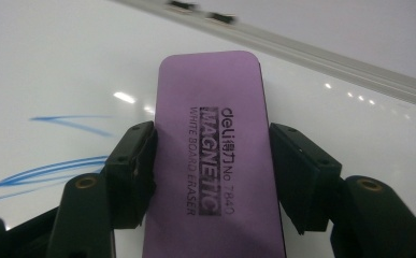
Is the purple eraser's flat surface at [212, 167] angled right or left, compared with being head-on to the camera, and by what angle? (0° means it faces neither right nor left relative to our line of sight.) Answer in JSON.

{"direction": "left", "degrees": 1}

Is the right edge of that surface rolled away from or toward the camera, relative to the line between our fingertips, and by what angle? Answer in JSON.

{"direction": "toward", "degrees": 7}

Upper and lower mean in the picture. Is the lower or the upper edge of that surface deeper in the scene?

the upper edge

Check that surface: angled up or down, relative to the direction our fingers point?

up

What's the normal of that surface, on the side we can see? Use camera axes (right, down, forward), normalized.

x=-0.04, y=-0.34, z=-0.94

